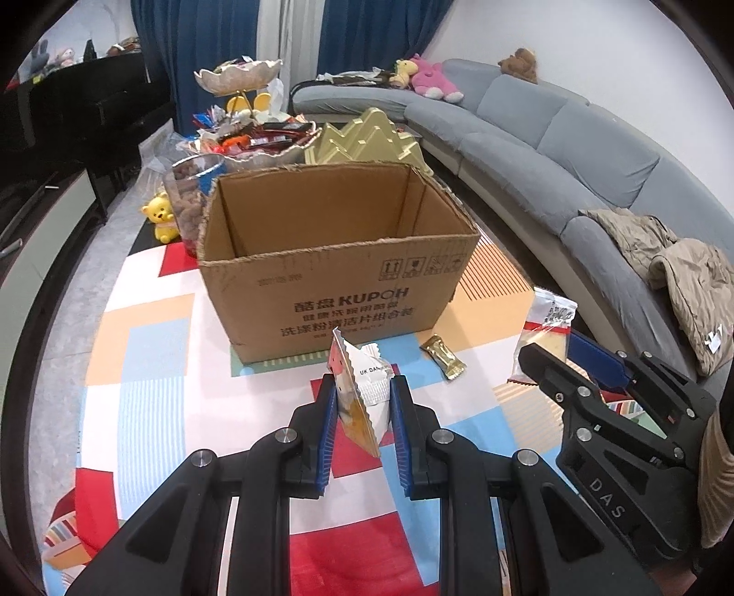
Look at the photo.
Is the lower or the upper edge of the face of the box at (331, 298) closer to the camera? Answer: the upper edge
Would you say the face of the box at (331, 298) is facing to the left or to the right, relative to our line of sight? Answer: to the right
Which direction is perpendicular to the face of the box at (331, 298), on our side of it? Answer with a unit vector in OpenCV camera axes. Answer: (0.28, 0.77, -0.58)
